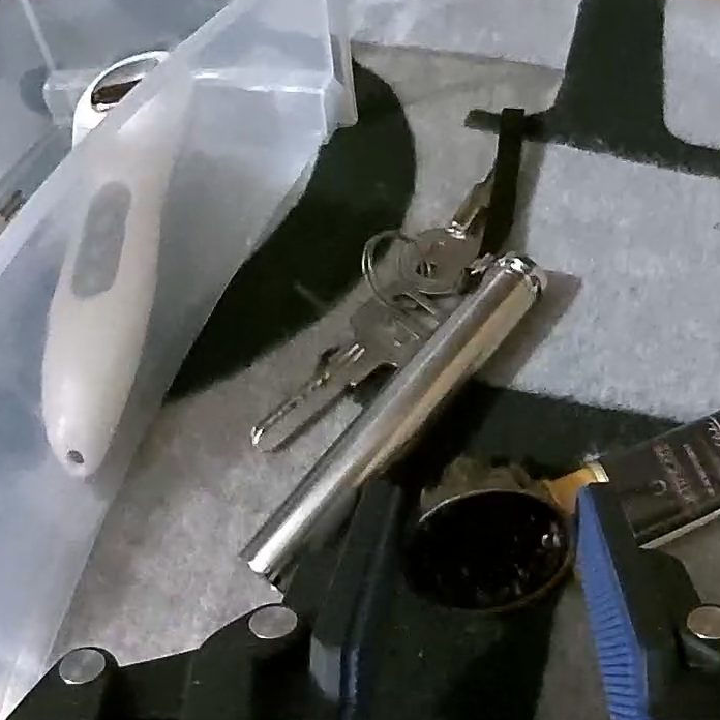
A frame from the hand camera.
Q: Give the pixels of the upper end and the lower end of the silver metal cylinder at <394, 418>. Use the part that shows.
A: <535, 264> and <255, 571>
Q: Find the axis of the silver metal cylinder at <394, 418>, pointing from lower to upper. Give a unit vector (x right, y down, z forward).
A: (0.66, -0.65, 0.37)
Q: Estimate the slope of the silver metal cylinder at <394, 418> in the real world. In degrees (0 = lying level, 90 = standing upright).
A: 2 degrees.
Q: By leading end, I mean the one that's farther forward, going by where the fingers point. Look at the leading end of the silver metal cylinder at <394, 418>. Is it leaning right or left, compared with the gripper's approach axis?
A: Right.
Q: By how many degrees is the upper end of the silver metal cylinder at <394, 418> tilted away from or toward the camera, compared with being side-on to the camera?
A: Away by 22 degrees.
